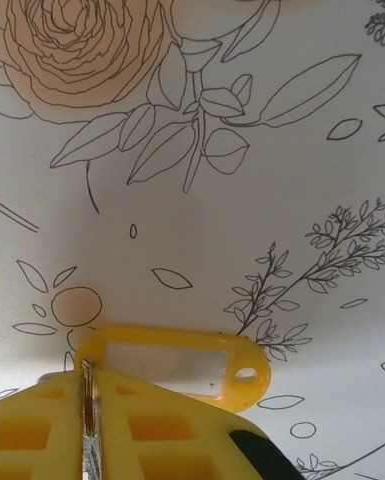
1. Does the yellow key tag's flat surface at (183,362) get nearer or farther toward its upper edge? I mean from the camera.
Nearer
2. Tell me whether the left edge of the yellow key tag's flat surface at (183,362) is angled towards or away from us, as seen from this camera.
Towards us
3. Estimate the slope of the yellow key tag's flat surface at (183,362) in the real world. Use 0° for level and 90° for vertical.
0°
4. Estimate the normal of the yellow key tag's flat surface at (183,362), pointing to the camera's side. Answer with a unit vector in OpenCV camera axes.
x=0.16, y=0.31, z=-0.94
